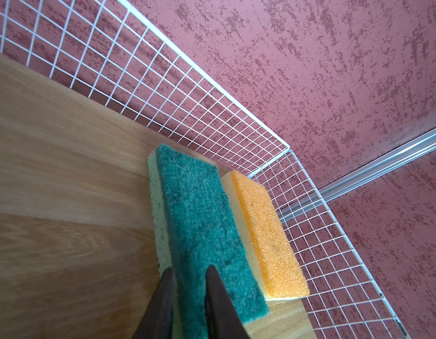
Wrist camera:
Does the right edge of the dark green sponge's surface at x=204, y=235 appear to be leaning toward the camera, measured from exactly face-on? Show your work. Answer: Normal (right, down, forward): [0.70, -0.57, -0.44]
Result: no
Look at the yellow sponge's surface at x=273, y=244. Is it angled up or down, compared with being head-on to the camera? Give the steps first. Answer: Normal (right, down, forward): [0.72, -0.54, -0.44]
Result: up
